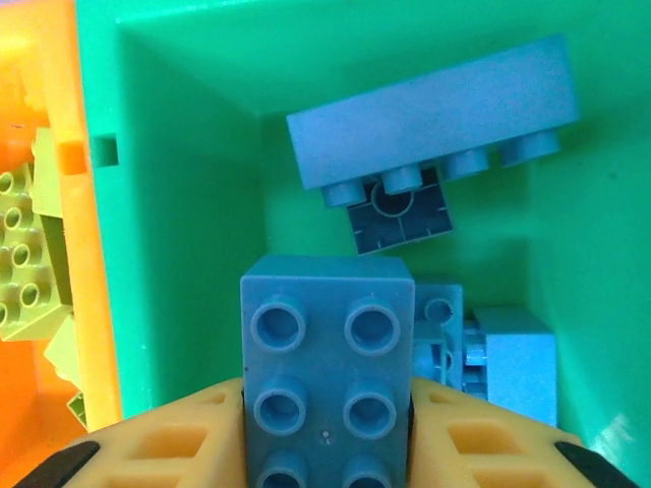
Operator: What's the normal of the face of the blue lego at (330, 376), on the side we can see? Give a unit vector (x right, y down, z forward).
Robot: (-0.04, 0.09, -0.99)
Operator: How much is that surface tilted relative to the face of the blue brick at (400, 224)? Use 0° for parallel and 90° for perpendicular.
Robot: 6°
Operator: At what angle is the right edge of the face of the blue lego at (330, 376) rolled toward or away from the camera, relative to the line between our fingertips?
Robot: toward the camera by 2°
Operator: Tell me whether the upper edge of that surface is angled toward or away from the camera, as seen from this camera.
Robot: toward the camera
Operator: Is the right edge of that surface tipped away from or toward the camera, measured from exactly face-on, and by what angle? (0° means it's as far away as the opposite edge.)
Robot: toward the camera by 2°
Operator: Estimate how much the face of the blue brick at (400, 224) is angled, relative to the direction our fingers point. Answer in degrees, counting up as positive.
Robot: 17
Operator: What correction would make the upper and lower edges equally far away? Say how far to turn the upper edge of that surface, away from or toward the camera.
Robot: turn it away from the camera by 5°
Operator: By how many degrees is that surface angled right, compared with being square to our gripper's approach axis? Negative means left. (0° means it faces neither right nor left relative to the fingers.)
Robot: -8
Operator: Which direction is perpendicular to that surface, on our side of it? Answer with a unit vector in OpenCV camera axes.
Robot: (-0.14, 0.14, -0.98)
